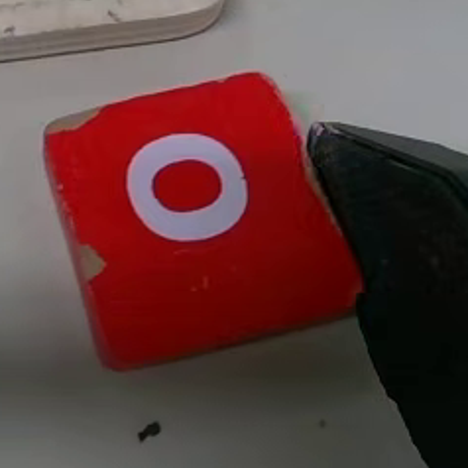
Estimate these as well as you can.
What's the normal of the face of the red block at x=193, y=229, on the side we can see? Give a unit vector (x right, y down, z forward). [0.25, -0.28, -0.93]
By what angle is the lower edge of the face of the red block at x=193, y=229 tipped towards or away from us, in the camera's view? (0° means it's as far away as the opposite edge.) towards us by 17°
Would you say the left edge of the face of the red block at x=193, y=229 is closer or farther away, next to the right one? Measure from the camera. closer
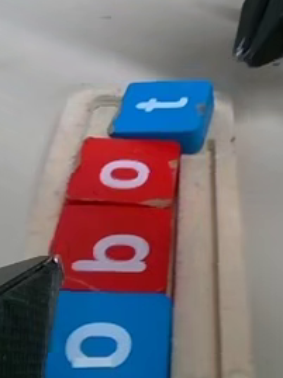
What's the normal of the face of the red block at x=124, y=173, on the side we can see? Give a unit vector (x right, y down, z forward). [-0.03, -0.76, -0.65]
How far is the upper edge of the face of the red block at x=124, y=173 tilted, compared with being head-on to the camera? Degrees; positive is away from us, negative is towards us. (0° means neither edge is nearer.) 51
